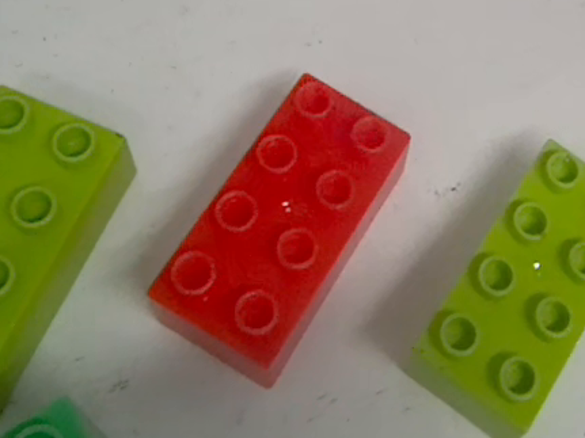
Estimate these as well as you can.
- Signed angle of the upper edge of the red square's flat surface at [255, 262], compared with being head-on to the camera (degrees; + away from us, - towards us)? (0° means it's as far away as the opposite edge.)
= 20
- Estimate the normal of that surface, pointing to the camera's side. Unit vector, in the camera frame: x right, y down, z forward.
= [-0.01, -0.38, -0.93]
